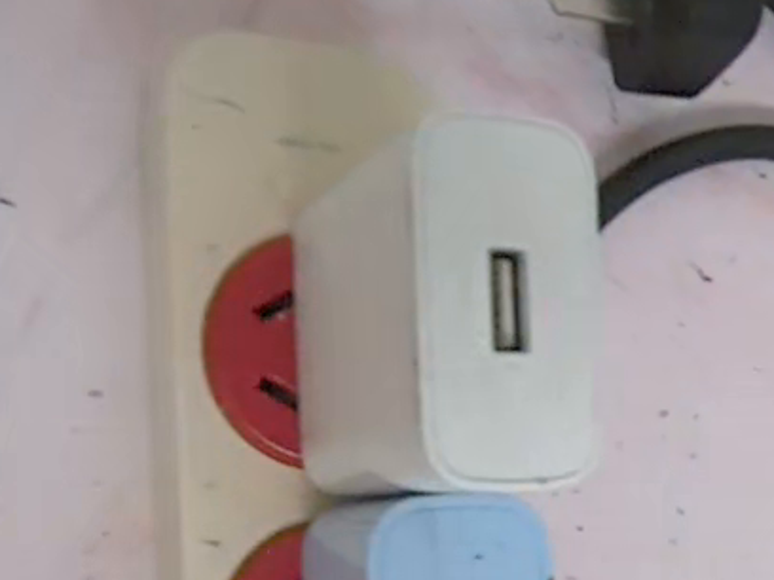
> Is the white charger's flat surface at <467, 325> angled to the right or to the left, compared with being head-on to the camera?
to the right
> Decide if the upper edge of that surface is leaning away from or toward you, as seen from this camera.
away from me
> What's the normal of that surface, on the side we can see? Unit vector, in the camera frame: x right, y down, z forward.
[0.24, -0.17, -0.96]
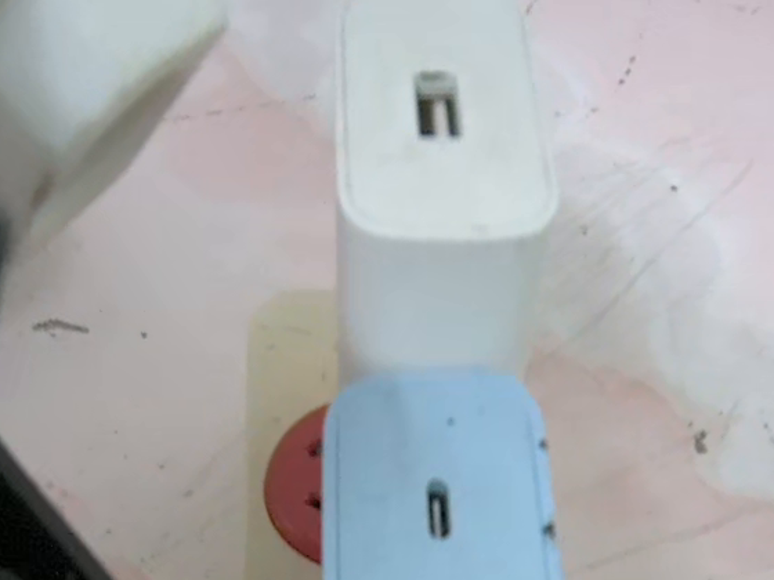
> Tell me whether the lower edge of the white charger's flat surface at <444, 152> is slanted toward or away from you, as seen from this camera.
toward me
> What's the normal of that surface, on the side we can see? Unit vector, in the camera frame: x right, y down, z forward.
[0.01, -0.75, -0.66]
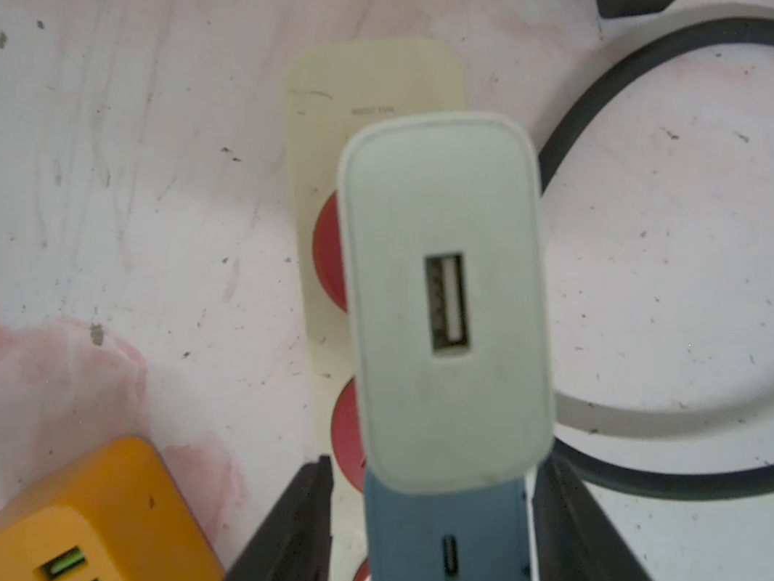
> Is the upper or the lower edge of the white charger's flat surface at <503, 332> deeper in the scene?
the lower edge
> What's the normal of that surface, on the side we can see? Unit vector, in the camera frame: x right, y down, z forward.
[-0.05, 0.20, -0.98]
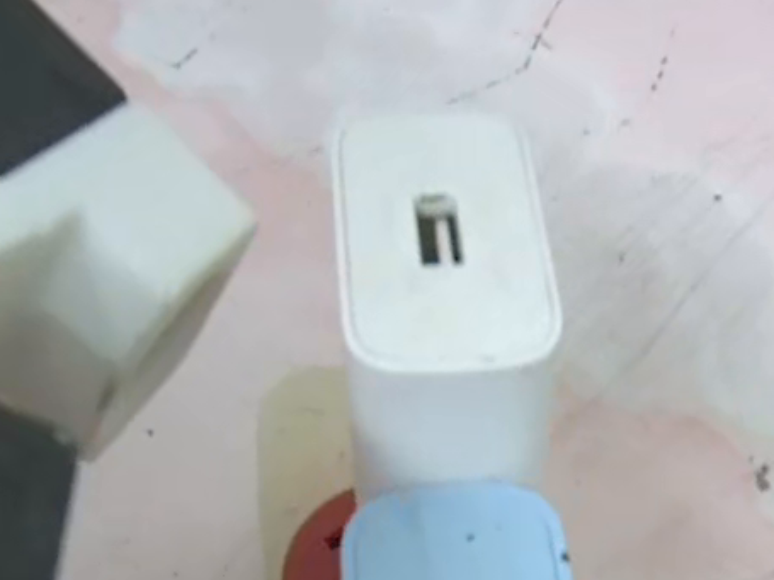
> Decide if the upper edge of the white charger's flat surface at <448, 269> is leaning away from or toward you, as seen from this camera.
away from me
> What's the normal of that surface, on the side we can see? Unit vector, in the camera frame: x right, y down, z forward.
[-0.06, -0.76, -0.65]
